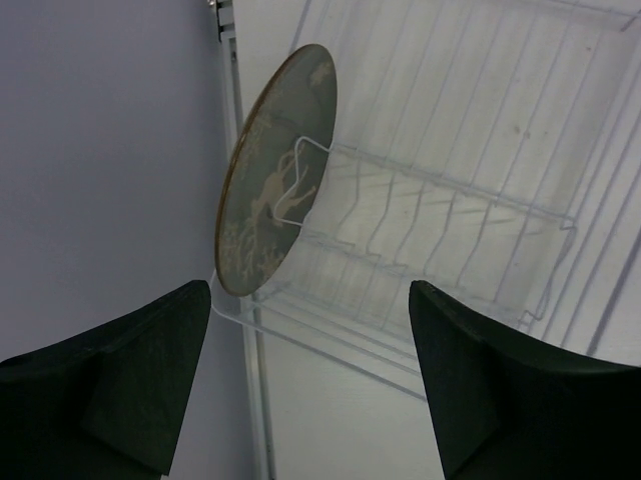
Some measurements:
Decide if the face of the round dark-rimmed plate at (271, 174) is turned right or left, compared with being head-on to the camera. Right
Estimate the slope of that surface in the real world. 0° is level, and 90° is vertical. 89°
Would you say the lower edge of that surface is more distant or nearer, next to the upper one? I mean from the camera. More distant
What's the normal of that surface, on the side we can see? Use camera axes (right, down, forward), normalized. [0.91, 0.37, -0.20]
